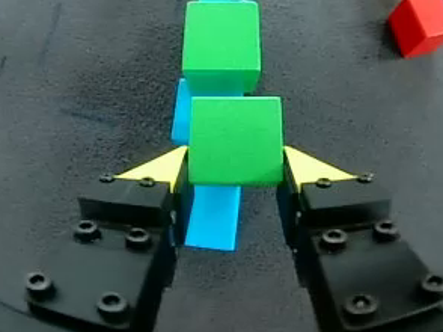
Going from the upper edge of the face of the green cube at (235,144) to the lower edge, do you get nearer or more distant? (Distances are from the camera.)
Nearer
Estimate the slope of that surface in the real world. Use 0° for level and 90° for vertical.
2°
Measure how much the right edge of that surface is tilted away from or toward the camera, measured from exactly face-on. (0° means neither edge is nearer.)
0°
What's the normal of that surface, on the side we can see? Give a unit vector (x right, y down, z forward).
(-0.04, -0.08, -1.00)
